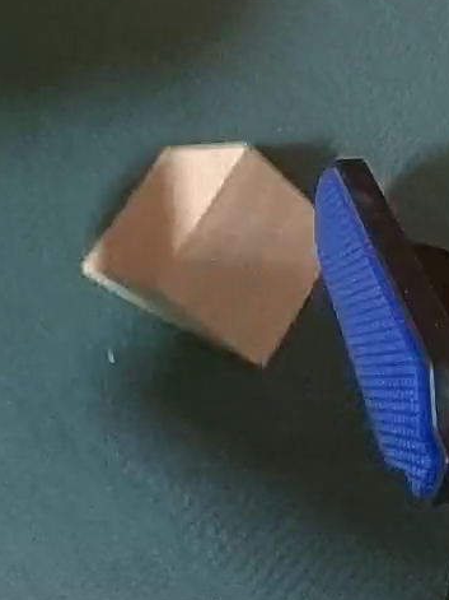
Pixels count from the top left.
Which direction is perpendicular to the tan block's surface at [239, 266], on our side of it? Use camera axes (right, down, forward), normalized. x=0.48, y=0.20, z=-0.85
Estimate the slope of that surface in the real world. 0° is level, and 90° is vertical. 43 deg.
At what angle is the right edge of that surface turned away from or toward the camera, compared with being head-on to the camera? Away from the camera by 30 deg.
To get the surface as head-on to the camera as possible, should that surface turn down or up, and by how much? Turn it up by 11 deg.
